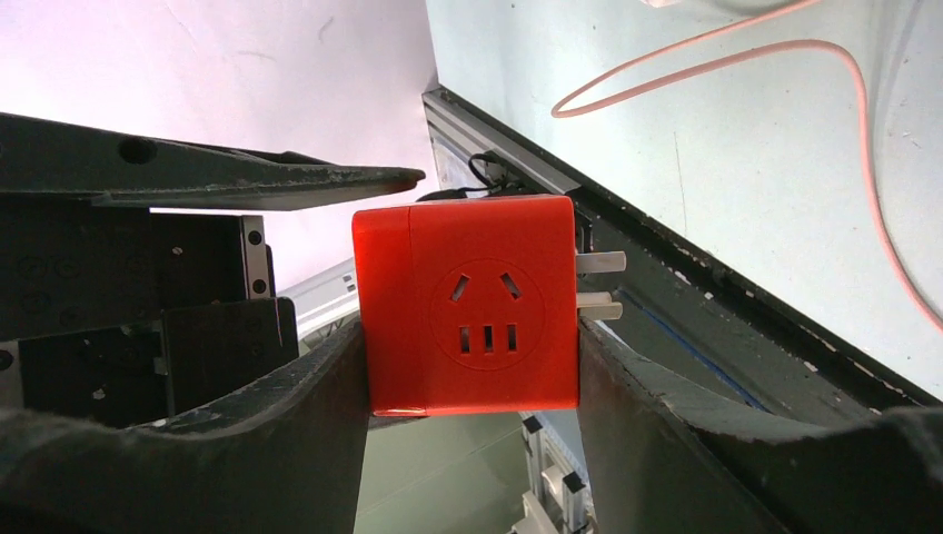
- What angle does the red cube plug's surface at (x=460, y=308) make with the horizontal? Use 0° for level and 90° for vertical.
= 70 degrees
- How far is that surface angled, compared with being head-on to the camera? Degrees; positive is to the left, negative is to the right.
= 4
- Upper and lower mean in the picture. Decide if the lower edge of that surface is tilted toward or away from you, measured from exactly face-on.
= away
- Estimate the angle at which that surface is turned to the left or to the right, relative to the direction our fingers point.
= 2 degrees left
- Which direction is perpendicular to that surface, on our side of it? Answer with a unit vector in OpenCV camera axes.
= (-0.04, 0.09, -1.00)
